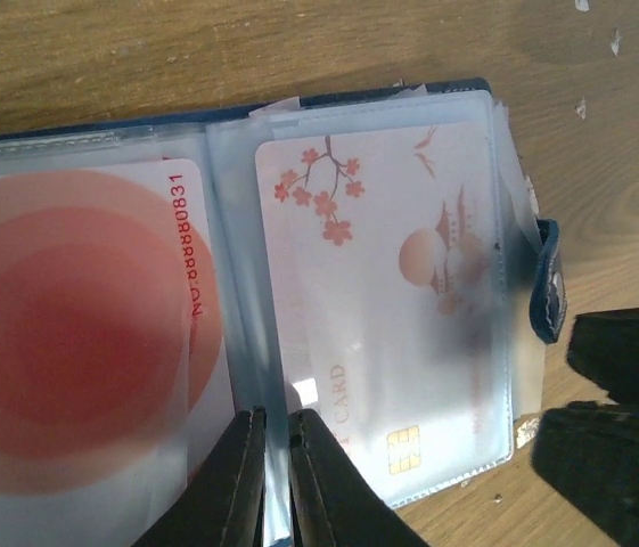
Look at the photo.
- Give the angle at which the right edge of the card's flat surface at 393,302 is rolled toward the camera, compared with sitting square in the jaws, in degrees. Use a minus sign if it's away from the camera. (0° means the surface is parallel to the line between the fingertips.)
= -17
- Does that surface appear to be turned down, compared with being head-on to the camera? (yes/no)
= Yes
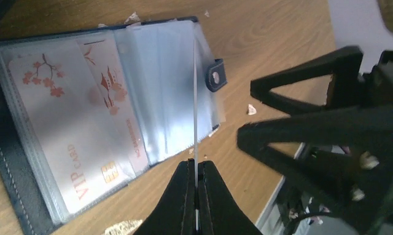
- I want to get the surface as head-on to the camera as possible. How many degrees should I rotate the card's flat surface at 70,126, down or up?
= Turn it 7° up
